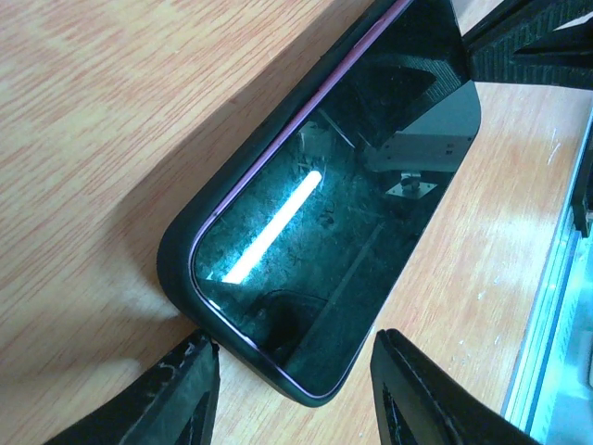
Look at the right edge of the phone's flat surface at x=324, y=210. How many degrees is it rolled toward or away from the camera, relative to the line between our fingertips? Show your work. Normal (right, down, forward): (0.64, 0.04, -0.77)
Line between the fingertips: (1.00, 0.01, -0.01)
Result: Away by 40°.
